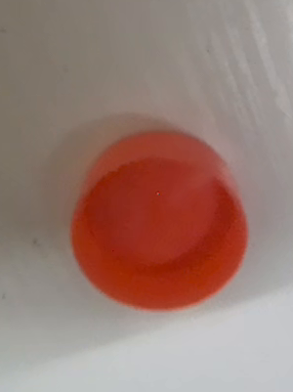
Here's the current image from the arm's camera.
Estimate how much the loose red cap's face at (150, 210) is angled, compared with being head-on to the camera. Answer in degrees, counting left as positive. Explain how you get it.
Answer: Normal (right, down, forward): [-0.01, 0.56, -0.83]
Result: 1
